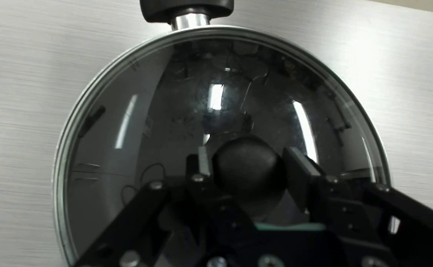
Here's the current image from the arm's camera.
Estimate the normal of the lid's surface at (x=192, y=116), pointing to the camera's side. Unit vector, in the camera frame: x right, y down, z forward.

[0.07, -0.11, -0.99]

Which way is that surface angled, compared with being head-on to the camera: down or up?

up

